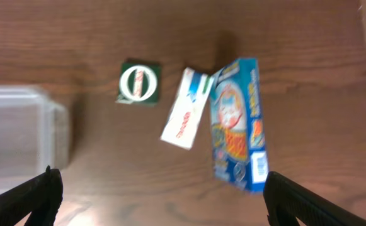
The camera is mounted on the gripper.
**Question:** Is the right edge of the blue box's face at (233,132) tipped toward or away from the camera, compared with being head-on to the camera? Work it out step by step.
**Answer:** Normal (right, down, forward): [-0.95, 0.01, -0.30]
Result: toward the camera

